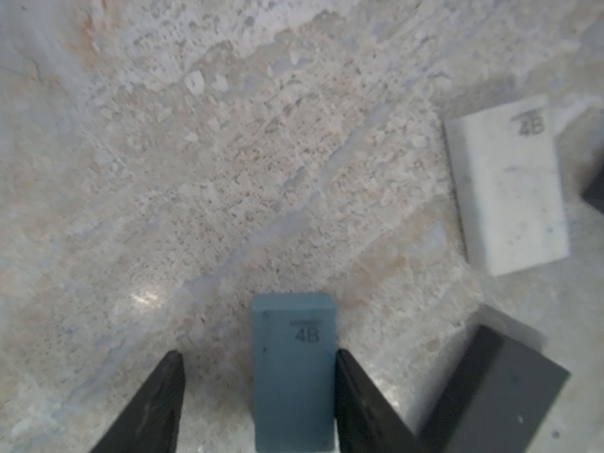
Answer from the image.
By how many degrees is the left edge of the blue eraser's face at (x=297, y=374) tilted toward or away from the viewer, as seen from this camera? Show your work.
Normal (right, down, forward): (0.08, 0.13, -0.99)
Result: Toward the viewer by 4°
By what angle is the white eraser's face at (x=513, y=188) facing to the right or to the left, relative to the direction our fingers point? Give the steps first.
Normal (right, down, forward): (0.11, 0.20, -0.97)
Fingers: (-0.12, -0.54, 0.83)
Result: To the left by 2°
